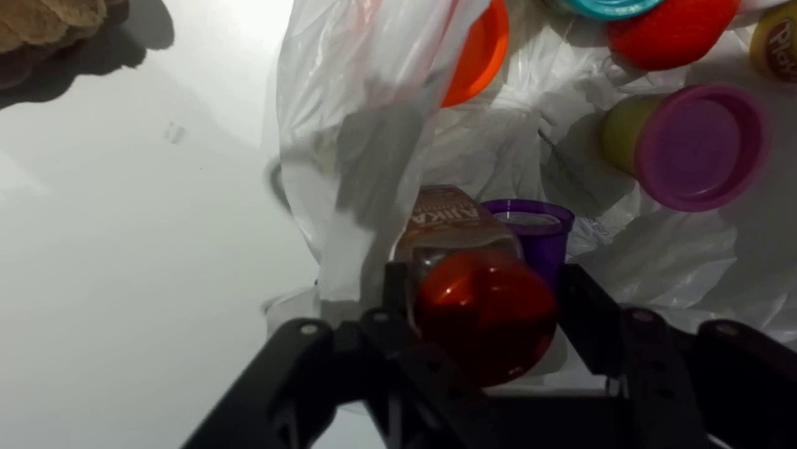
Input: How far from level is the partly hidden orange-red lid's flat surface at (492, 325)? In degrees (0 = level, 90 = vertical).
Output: 8 degrees
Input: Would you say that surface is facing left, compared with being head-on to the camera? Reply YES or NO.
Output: NO
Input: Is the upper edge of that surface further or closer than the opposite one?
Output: Closer
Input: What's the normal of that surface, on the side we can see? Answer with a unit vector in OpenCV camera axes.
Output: x=0.07, y=0.22, z=-0.97
